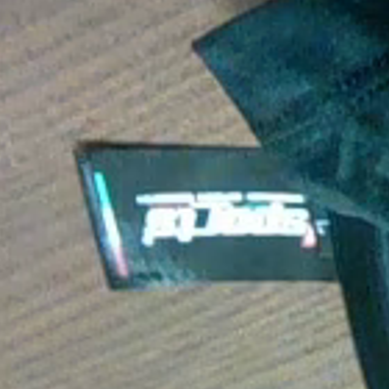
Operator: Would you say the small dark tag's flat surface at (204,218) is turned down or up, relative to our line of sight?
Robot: Down.
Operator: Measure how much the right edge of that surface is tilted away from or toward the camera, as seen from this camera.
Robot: Toward by 22°.
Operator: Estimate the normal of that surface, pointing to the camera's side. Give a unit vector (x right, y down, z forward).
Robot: x=-0.35, y=0.39, z=-0.85
